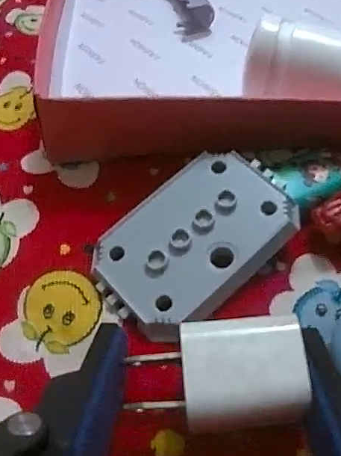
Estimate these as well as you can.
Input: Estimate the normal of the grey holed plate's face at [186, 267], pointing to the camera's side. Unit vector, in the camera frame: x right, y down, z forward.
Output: x=-0.14, y=-0.44, z=-0.89
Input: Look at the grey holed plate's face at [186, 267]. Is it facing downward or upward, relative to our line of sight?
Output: Up
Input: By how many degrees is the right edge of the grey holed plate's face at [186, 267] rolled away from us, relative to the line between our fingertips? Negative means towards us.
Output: -5
